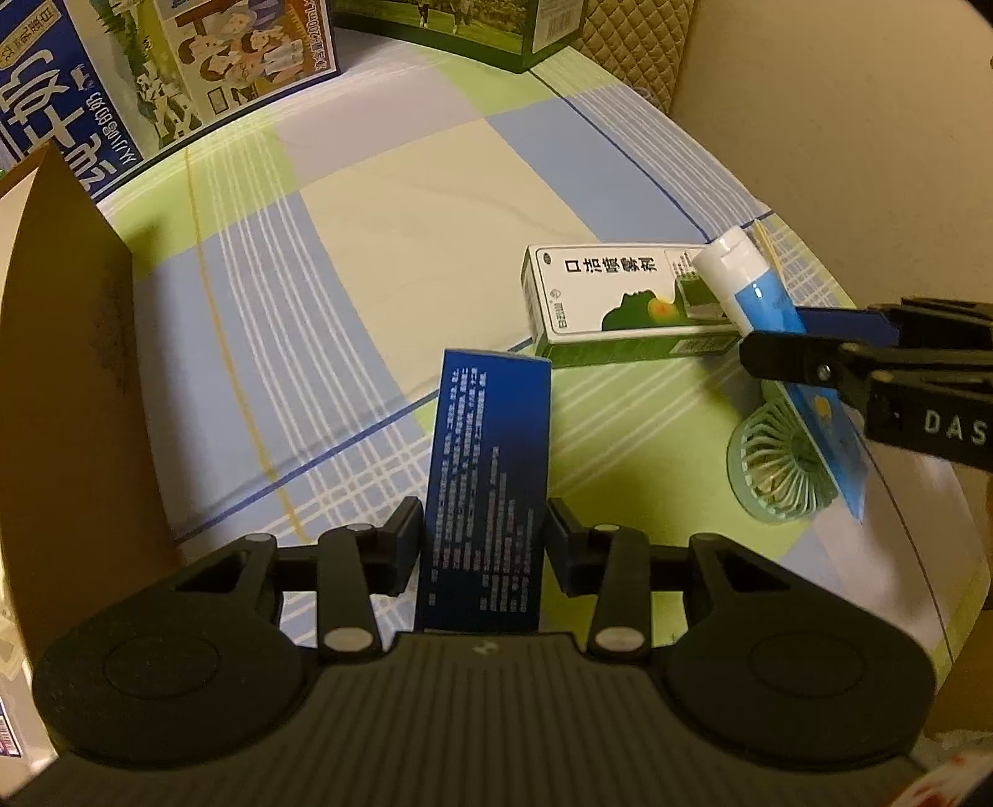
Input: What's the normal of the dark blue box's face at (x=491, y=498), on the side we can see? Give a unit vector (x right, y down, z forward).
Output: (0.07, -0.33, -0.94)
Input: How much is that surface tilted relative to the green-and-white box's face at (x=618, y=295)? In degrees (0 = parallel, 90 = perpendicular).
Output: 0°.
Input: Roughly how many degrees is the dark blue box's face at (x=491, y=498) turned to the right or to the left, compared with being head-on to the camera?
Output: Right by 4°.
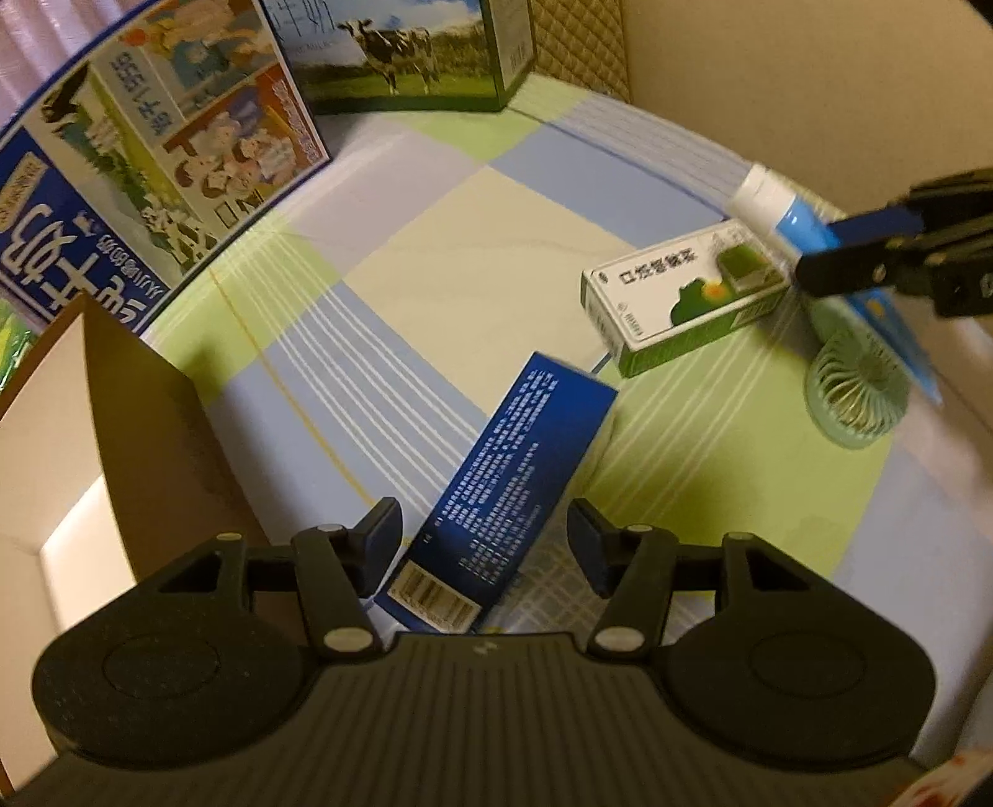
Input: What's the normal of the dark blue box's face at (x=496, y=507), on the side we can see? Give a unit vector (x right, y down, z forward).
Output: (-0.14, -0.41, -0.90)
